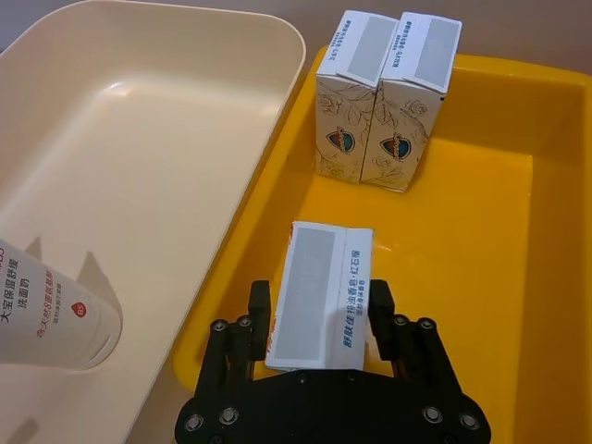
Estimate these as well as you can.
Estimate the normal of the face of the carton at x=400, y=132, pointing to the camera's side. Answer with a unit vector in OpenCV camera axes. (-0.35, 0.84, -0.42)
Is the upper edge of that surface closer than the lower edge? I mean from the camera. yep
